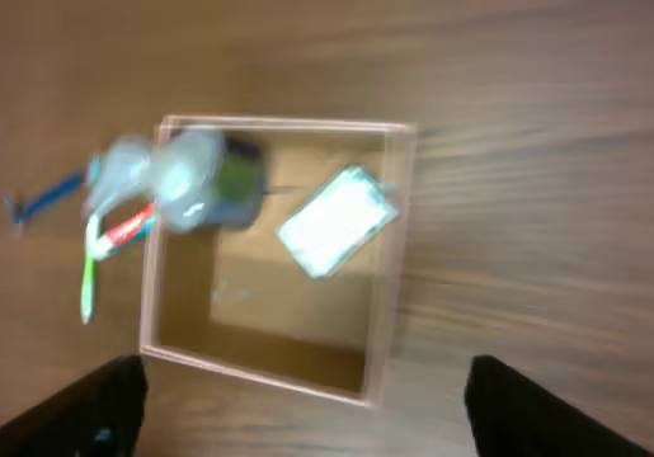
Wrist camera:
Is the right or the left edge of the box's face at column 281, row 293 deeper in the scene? The left edge
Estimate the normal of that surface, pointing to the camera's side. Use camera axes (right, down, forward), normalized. [-0.26, -0.02, -0.97]
